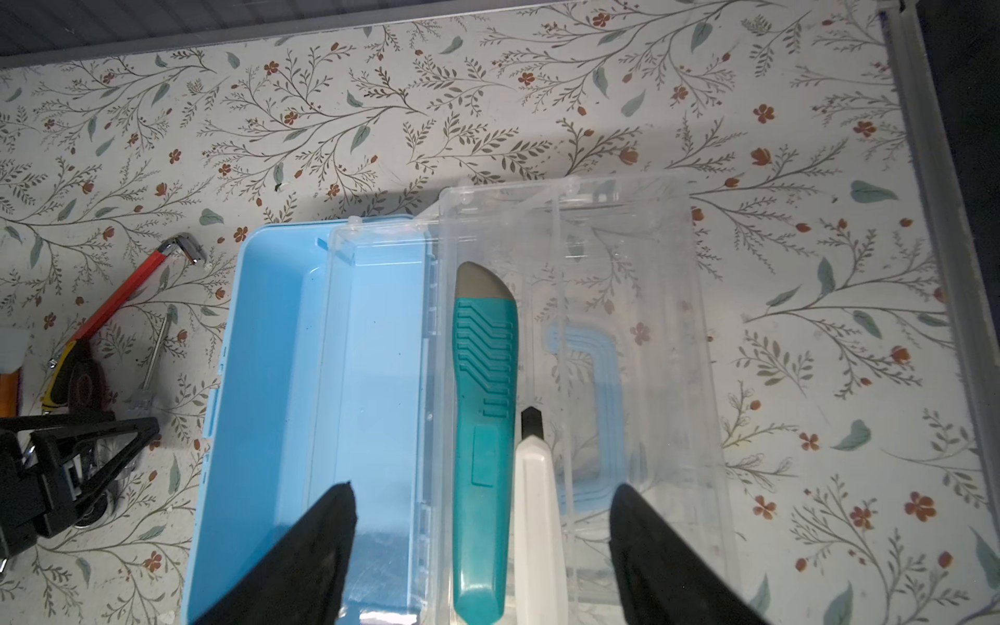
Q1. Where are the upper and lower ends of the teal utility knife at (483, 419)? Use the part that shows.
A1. (485, 262) and (481, 624)

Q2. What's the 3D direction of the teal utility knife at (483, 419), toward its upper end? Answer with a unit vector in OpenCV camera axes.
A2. (0.00, -0.99, 0.16)

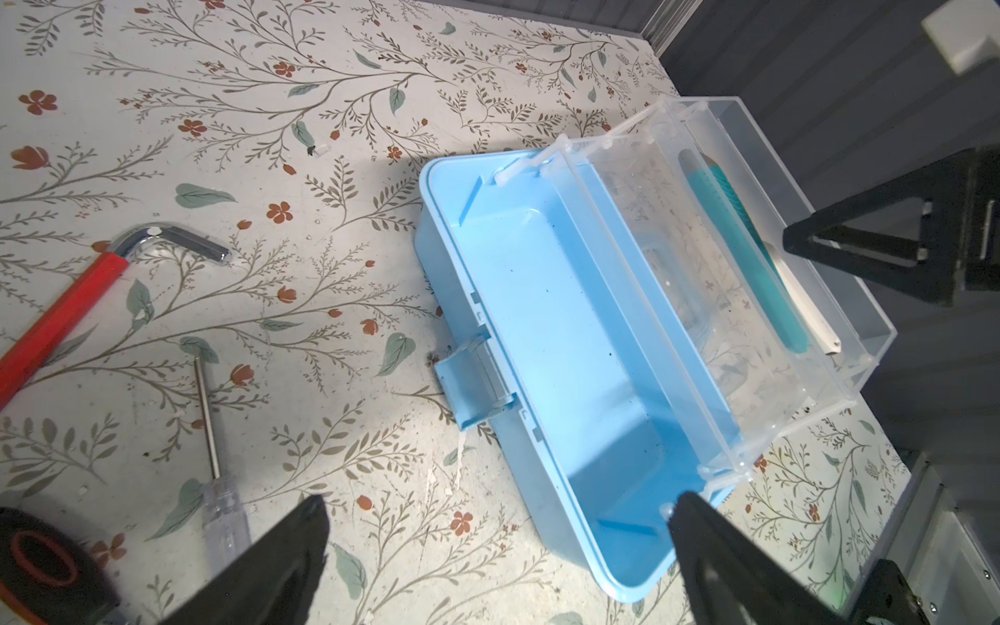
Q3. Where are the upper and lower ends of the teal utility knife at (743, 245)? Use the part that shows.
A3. (688, 146) and (802, 353)

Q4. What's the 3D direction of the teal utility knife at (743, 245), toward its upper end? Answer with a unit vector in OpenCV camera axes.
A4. (-0.45, -0.89, 0.10)

